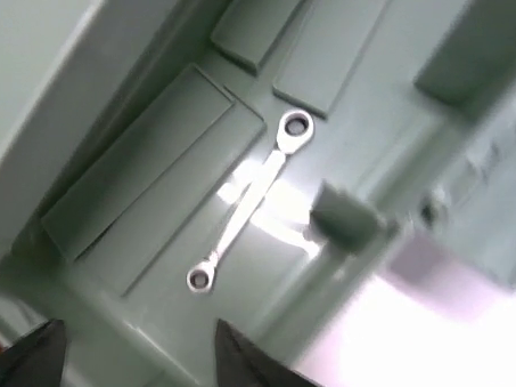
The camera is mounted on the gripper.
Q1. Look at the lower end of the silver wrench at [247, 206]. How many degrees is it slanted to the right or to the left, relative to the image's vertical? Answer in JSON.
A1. {"direction": "left", "degrees": 32}

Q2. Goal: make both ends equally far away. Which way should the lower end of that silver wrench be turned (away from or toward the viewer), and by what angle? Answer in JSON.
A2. {"turn": "away", "degrees": 5}

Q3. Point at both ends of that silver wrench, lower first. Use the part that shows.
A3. [193, 291] and [306, 112]

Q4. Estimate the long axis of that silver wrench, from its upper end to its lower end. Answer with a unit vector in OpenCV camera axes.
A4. [-0.52, 0.84, -0.11]

